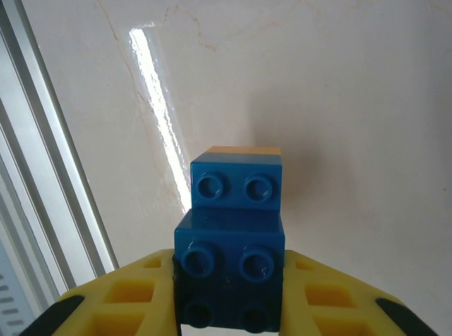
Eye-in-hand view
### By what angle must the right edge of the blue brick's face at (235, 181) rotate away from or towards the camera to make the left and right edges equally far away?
turn it 5° away from the camera

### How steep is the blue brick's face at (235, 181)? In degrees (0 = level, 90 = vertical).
9°

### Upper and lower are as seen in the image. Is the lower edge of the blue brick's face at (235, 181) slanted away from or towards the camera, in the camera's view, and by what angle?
8° away from the camera

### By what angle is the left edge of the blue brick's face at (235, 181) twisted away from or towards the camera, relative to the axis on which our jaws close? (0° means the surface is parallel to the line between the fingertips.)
6° away from the camera

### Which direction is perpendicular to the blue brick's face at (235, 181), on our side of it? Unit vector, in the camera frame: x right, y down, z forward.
[-0.11, 0.08, -0.99]

